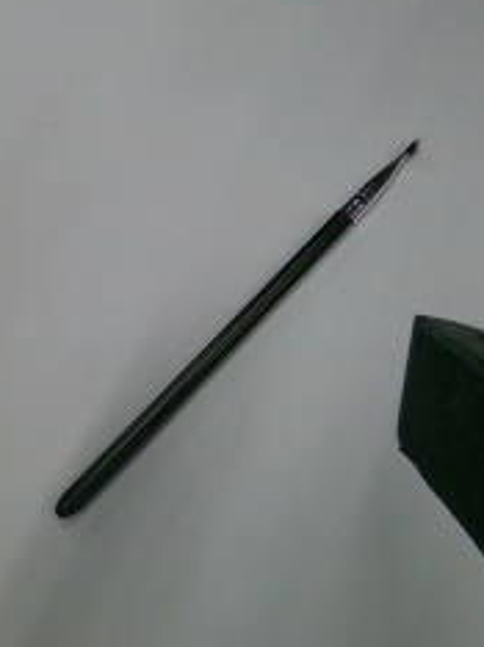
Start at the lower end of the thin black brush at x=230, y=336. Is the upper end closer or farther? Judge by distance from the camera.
farther
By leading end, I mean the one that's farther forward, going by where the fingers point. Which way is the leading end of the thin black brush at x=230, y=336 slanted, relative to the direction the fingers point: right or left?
right
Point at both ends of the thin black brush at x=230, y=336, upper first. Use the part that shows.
x=416, y=142 and x=59, y=515
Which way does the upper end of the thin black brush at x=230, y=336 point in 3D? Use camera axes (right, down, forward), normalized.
[0.64, -0.69, 0.34]
